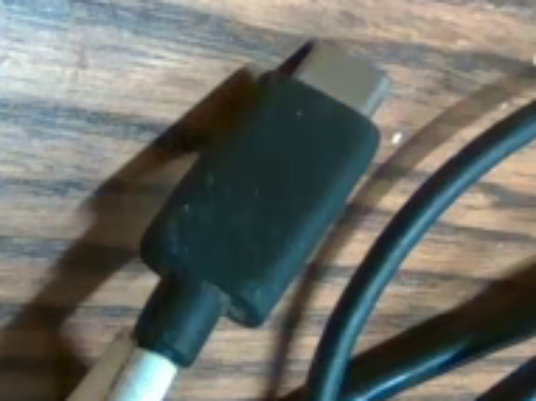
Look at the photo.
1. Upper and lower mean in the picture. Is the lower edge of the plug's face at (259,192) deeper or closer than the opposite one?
Closer
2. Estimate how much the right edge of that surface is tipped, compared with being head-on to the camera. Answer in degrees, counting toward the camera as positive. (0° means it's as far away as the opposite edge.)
-11
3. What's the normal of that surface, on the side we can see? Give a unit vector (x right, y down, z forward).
(0.20, -0.23, -0.95)
